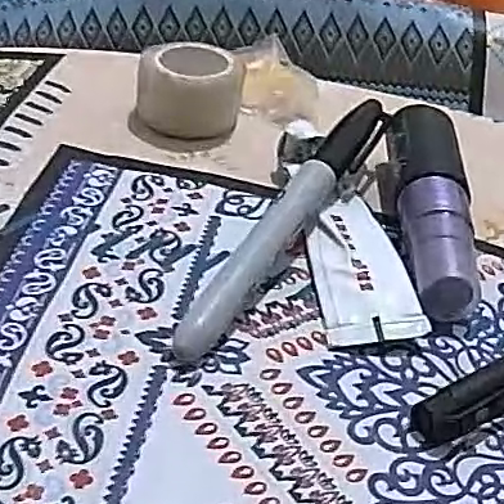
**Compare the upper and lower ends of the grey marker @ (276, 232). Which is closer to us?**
The lower end

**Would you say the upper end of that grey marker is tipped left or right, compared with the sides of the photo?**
Right

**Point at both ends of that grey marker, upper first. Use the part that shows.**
(381, 105) and (174, 362)

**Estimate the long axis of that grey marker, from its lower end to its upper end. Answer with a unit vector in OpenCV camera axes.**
[0.49, -0.62, 0.62]

